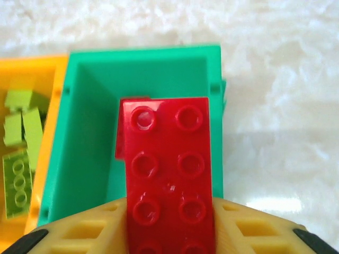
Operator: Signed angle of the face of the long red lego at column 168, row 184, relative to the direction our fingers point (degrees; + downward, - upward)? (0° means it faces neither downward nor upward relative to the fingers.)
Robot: -25
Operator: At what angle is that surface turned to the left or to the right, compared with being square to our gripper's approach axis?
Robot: left by 2°
